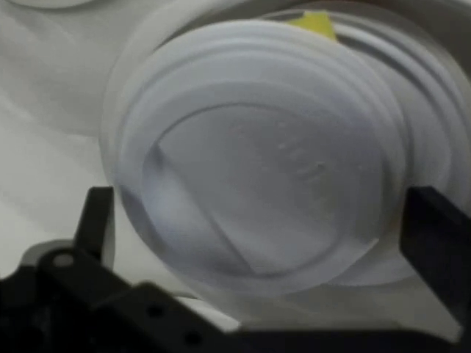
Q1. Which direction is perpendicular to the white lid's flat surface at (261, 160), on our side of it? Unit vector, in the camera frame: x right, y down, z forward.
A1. (-0.14, 0.54, -0.83)

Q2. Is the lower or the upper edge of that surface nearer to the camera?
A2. Upper.

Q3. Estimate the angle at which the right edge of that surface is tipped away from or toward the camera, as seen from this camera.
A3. Toward by 7 deg.

